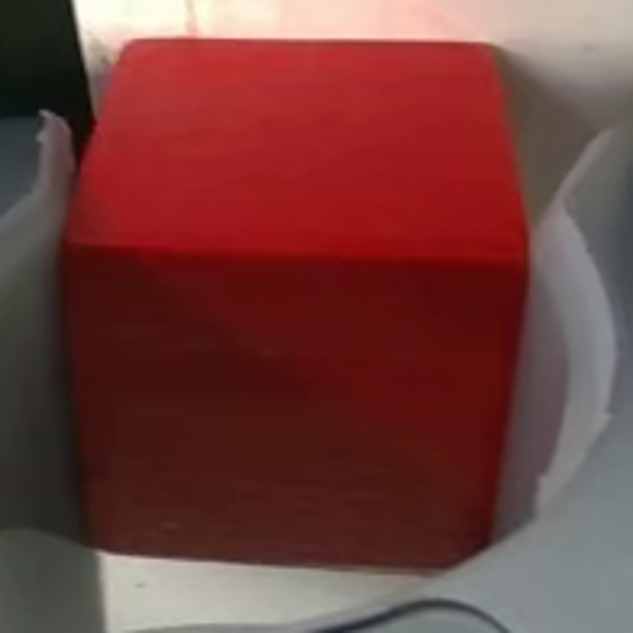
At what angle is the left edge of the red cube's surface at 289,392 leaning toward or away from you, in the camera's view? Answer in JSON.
{"direction": "away", "degrees": 3}
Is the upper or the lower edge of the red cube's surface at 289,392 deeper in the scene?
Lower
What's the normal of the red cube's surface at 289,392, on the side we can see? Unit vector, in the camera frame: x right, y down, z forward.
x=-0.03, y=0.53, z=-0.85
